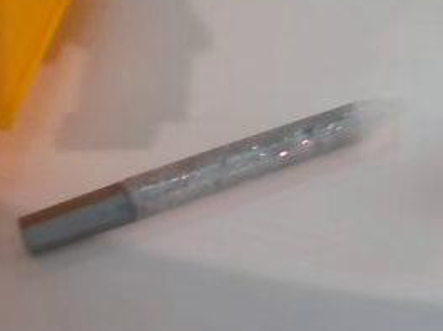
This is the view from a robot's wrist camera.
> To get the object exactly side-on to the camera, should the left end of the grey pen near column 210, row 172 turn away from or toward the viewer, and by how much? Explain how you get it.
Ends: left column 22, row 240; right column 381, row 111
Axis, right to left (right, down, forward): (-0.93, 0.33, -0.13)
Result: Turn it away from the viewer by 7 deg
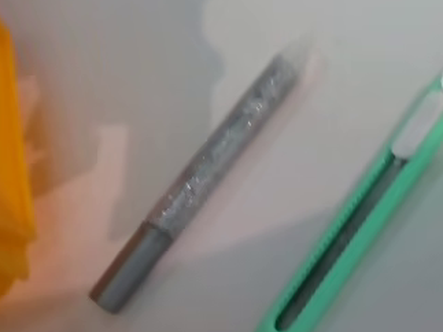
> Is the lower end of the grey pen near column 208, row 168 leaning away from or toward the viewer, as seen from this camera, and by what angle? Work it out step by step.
Ends: lower column 99, row 306; upper column 307, row 43
Axis, upper to lower (right, down, forward): (-0.61, 0.79, -0.11)
Result: Toward by 6 deg
